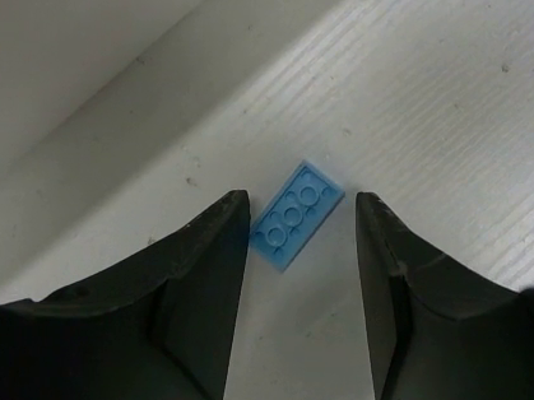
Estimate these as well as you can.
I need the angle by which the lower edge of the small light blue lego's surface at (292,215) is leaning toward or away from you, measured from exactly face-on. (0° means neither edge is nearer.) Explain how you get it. Normal (right, down, forward): (-0.09, 0.03, -1.00)
Result: 4 deg away
